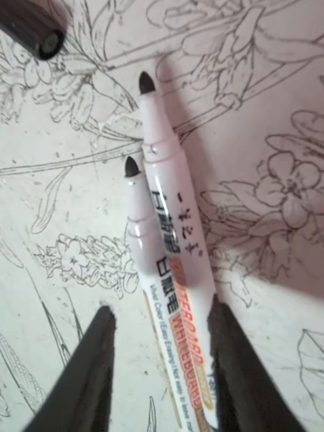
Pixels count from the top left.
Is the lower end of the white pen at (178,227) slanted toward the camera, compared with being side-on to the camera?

no

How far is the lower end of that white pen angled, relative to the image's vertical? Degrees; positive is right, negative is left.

11

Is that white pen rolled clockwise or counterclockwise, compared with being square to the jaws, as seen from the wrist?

counterclockwise

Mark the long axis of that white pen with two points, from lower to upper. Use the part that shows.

(217,427) and (147,71)

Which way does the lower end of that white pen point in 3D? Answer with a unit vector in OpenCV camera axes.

x=0.20, y=0.88, z=0.42

